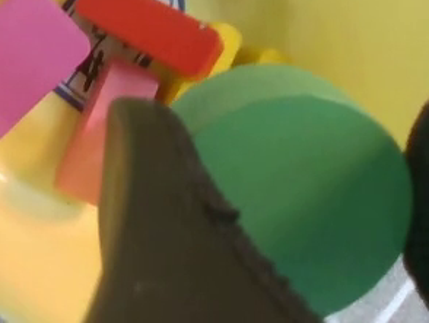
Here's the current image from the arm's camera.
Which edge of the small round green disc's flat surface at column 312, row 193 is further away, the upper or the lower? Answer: lower
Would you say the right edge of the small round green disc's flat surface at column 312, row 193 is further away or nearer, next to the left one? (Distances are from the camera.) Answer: further away
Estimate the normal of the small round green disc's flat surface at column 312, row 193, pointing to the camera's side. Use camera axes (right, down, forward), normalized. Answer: x=0.24, y=0.43, z=-0.87
